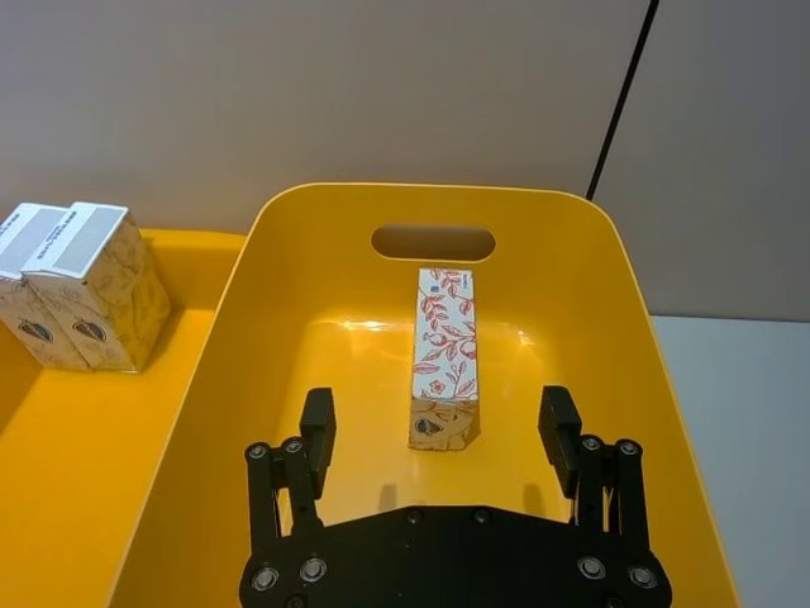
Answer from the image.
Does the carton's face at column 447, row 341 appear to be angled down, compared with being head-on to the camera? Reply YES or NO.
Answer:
NO
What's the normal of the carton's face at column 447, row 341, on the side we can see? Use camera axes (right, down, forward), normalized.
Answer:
[-0.01, -0.66, -0.76]
